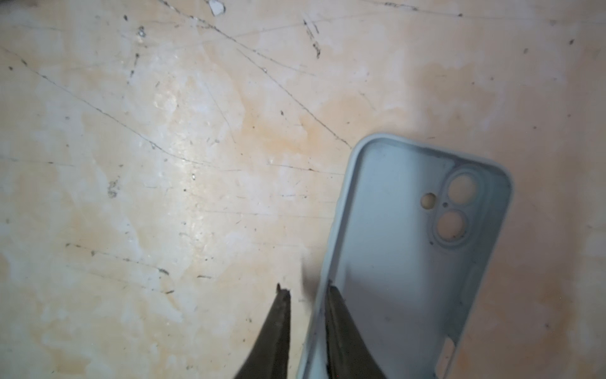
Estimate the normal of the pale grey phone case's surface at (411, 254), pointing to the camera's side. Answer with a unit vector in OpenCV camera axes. (-0.01, 0.16, -0.99)
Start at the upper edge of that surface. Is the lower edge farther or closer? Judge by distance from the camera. Farther.
